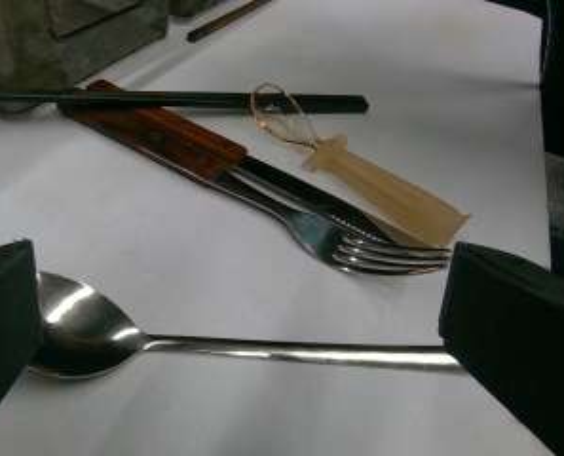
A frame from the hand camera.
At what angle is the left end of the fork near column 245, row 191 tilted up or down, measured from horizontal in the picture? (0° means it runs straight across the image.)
29 degrees up
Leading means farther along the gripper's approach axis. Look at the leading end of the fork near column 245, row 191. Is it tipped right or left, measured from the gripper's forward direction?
left
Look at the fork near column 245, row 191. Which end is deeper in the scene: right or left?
left
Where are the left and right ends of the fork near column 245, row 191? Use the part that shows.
column 68, row 92 and column 428, row 295
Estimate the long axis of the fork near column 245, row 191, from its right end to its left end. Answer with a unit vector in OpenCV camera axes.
[-0.86, -0.50, 0.12]
